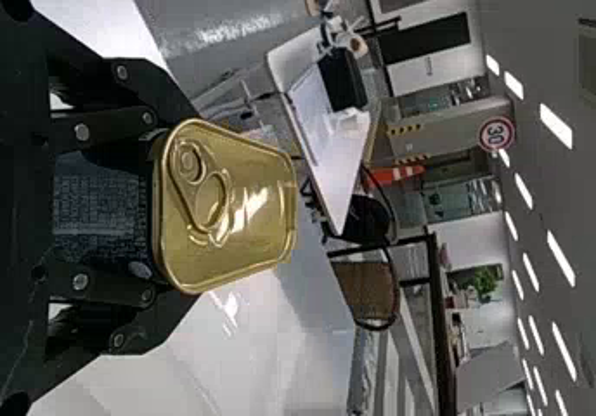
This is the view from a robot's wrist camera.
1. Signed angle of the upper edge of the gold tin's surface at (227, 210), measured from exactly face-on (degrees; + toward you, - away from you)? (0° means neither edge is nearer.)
-4
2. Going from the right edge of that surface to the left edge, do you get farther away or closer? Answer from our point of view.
closer
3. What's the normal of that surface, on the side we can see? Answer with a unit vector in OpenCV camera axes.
[0.81, -0.05, -0.58]
